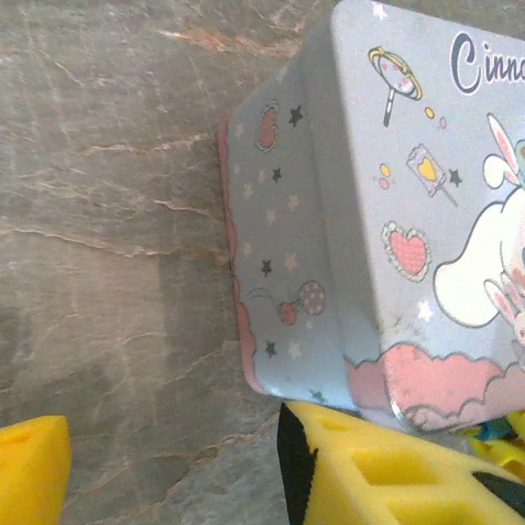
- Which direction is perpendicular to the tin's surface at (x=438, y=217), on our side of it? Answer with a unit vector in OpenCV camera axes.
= (0.56, -0.15, -0.81)
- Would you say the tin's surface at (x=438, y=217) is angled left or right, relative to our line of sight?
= Right
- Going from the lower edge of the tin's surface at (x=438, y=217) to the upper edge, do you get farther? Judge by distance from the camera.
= Yes
